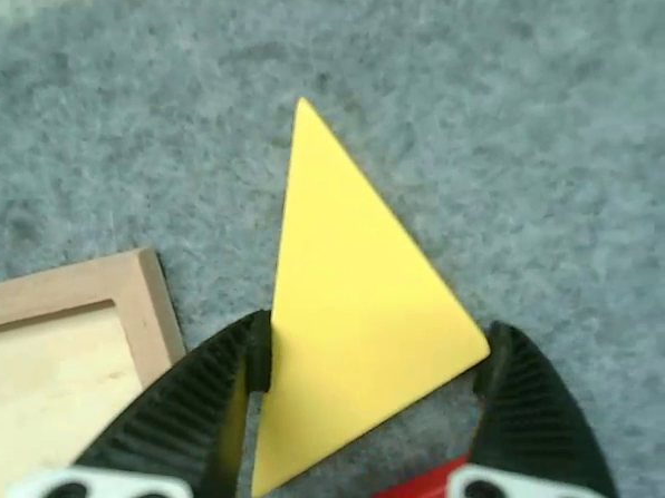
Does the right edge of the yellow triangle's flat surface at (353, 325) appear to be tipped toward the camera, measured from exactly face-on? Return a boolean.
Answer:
true
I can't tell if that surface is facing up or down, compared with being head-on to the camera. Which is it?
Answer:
down
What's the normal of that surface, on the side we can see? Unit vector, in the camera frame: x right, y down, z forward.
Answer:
x=-0.20, y=0.19, z=-0.96
